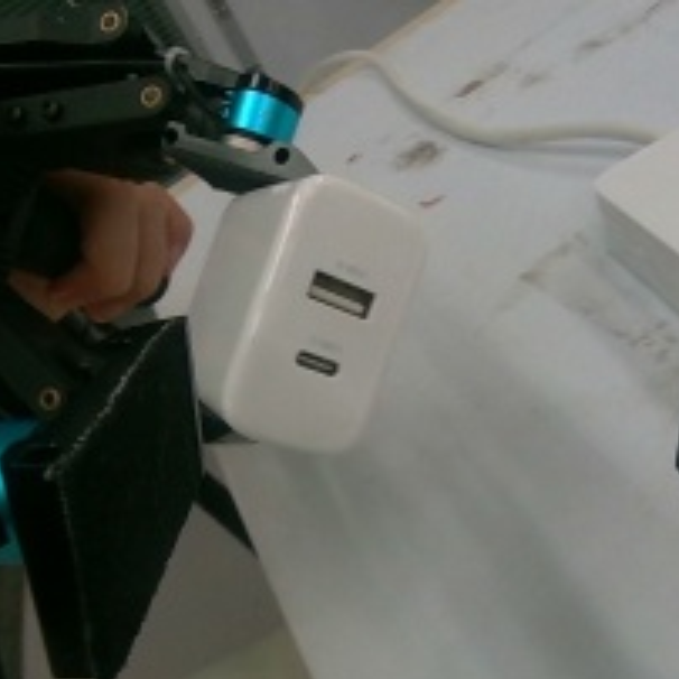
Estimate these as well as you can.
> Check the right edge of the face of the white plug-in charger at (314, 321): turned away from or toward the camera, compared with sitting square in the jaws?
away from the camera
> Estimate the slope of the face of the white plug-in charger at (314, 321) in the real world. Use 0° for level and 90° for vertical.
69 deg
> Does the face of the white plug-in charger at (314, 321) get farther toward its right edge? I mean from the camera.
yep
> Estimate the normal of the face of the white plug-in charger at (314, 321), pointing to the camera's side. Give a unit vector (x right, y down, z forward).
(0.27, 0.07, -0.96)
